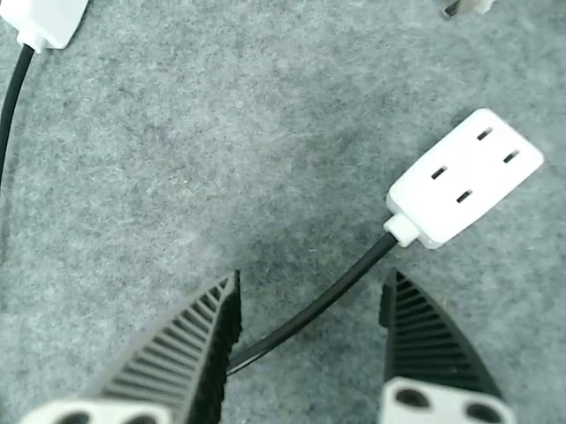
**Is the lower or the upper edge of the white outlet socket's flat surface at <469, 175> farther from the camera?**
the upper edge

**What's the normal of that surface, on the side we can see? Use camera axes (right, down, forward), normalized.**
x=-0.21, y=-0.23, z=-0.95

